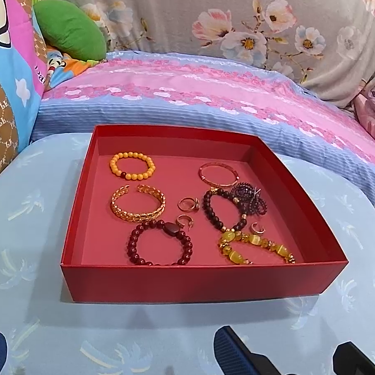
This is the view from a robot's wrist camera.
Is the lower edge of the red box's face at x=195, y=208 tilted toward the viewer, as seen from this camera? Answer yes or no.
yes
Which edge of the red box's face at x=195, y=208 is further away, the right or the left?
the right edge
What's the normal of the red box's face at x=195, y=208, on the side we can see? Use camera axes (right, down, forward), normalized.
[0.15, -0.81, -0.56]
